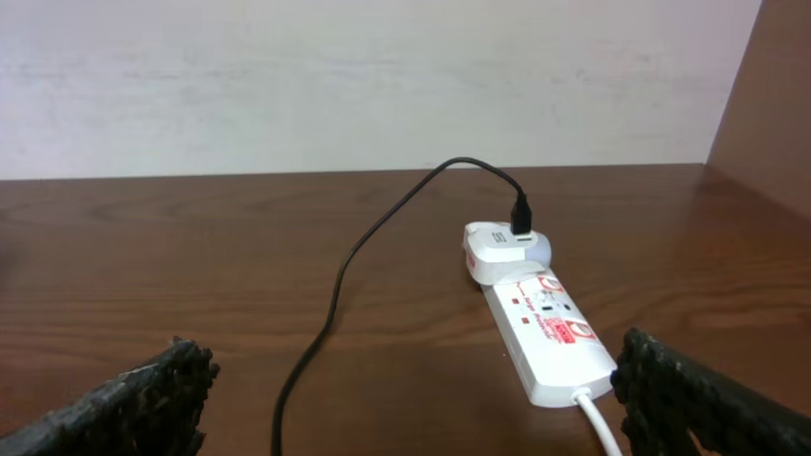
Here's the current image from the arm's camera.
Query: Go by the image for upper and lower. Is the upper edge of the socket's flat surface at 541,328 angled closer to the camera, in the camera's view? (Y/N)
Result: N
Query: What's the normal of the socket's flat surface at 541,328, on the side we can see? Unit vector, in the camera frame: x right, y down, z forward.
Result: x=-0.04, y=-0.85, z=-0.53
